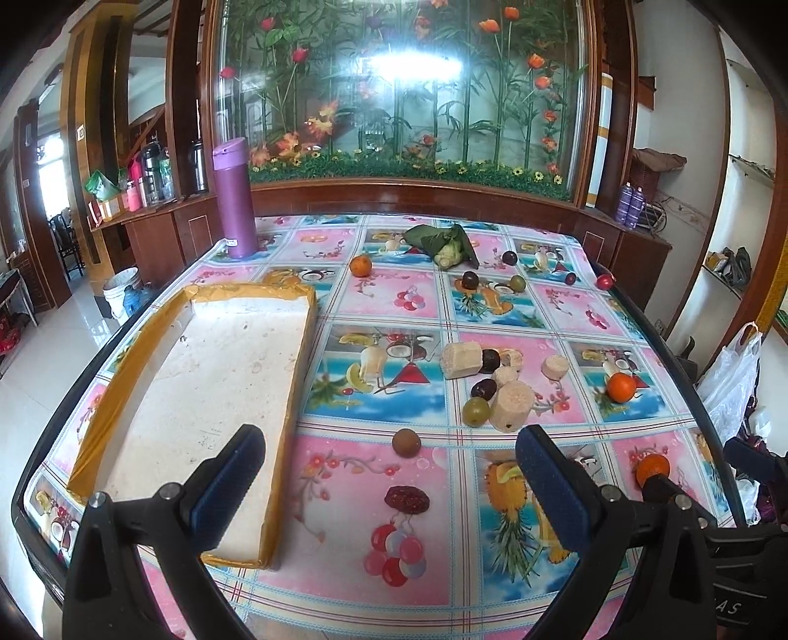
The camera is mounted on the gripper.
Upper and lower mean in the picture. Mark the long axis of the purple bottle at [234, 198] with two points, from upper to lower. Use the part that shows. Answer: [229, 140] and [244, 257]
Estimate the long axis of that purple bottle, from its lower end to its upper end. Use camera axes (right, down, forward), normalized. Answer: (0.04, -0.82, -0.57)
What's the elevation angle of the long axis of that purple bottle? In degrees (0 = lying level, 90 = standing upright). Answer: 89 deg
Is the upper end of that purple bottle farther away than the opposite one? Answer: No
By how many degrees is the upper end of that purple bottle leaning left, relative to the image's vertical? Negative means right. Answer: 8
